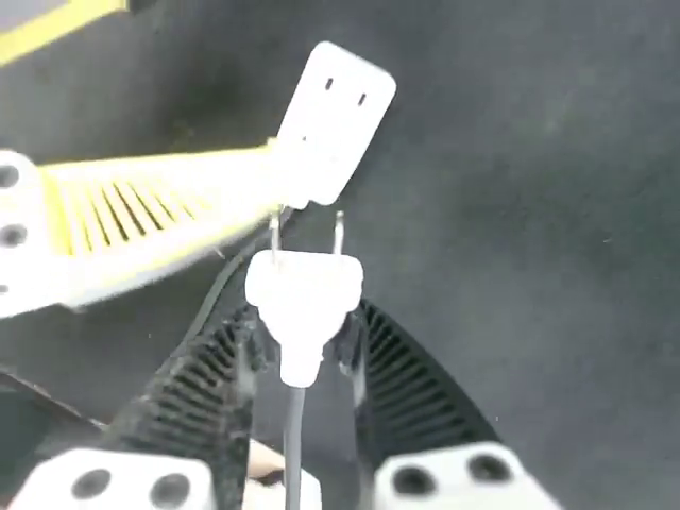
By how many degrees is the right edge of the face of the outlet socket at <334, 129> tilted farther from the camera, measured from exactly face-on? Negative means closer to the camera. 0
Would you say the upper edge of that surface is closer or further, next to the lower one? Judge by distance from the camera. Closer
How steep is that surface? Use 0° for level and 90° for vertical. 3°
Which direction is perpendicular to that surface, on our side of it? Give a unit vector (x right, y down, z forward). x=0.00, y=0.45, z=-0.89
